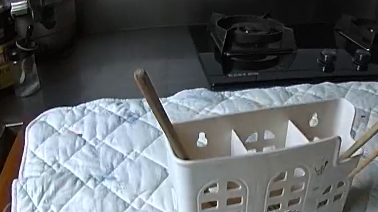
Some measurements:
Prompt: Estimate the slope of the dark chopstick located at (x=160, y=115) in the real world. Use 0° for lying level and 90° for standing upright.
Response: 65°.

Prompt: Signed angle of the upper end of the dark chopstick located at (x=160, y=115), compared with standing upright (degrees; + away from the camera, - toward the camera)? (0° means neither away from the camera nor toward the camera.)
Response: -21

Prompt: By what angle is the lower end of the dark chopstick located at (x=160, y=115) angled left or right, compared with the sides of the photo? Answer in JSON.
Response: {"direction": "right", "degrees": 28}

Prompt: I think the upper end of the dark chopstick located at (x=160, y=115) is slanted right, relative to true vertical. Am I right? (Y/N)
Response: N

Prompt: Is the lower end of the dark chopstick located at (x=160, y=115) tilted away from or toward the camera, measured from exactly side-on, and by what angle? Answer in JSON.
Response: {"direction": "away", "degrees": 51}

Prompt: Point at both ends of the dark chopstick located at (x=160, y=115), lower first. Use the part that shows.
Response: (x=185, y=161) and (x=137, y=69)

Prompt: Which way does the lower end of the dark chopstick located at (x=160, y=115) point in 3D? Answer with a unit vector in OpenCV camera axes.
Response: x=0.24, y=0.59, z=0.77

